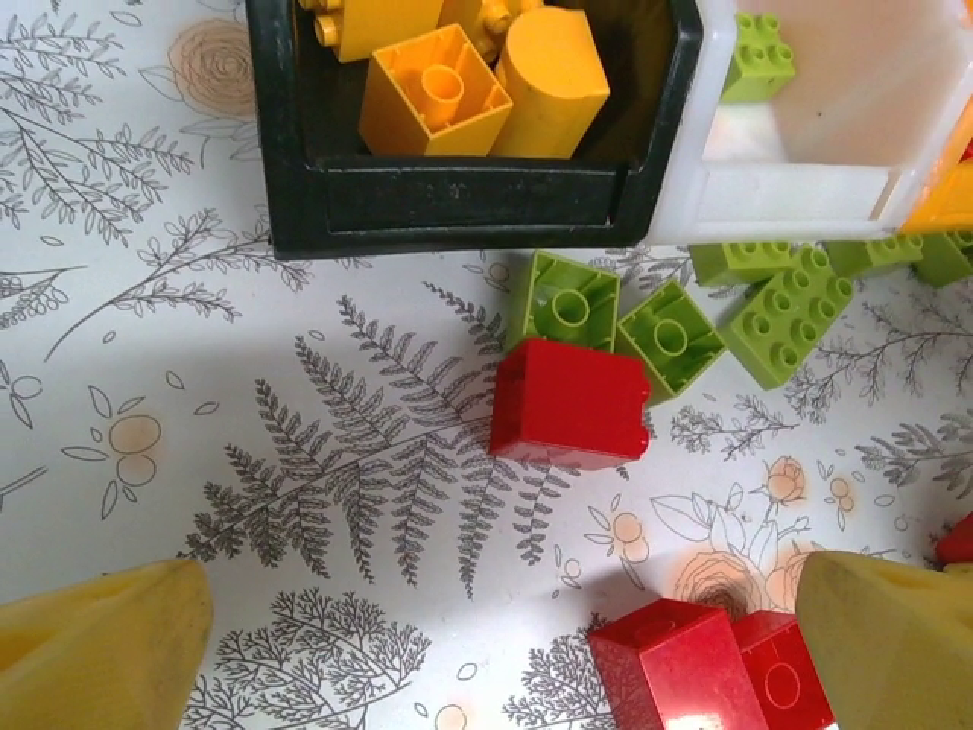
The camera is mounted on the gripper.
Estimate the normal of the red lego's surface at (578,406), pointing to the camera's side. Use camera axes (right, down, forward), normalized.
x=0.28, y=-0.26, z=-0.93
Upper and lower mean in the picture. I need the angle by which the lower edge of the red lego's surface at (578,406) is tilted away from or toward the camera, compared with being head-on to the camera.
Toward the camera by 12 degrees
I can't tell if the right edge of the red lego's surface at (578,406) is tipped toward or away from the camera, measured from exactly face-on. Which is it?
Away from the camera
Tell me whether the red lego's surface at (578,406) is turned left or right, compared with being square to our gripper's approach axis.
Right
